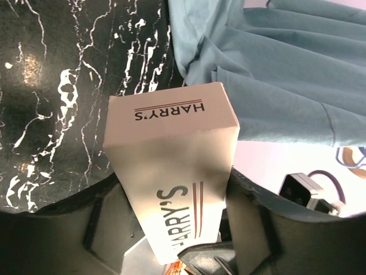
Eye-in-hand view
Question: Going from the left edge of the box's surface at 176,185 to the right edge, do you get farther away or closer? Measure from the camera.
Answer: farther away

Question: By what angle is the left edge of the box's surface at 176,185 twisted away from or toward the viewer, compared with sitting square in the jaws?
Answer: toward by 9 degrees

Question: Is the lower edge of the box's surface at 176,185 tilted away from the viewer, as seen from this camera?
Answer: yes

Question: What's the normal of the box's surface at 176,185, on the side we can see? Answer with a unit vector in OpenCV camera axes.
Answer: [0.16, 0.71, -0.69]

